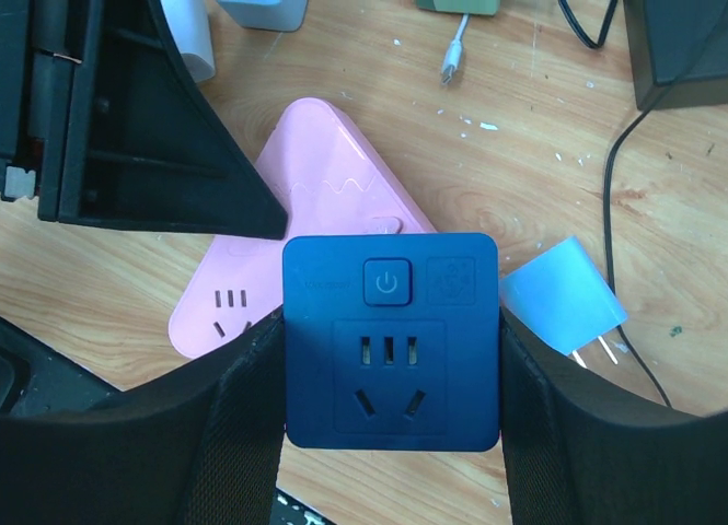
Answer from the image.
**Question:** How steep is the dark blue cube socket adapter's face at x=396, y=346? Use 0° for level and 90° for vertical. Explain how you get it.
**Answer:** Normal (right, down, forward): x=-0.17, y=-0.04, z=-0.98
Up: x=-0.26, y=-0.12, z=-0.96
Result: 7 deg

